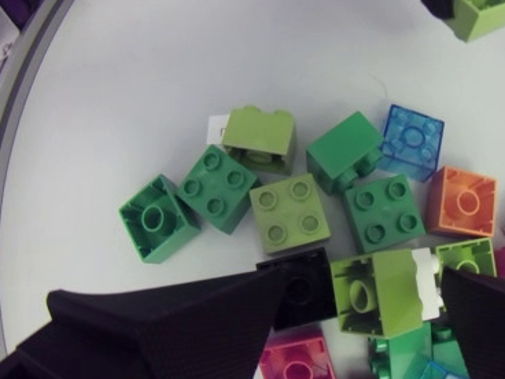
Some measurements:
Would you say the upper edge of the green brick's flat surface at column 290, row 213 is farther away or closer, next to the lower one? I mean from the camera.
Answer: Farther away
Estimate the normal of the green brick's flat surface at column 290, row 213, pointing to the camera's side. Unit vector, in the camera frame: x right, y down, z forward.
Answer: x=-0.20, y=-0.26, z=-0.94
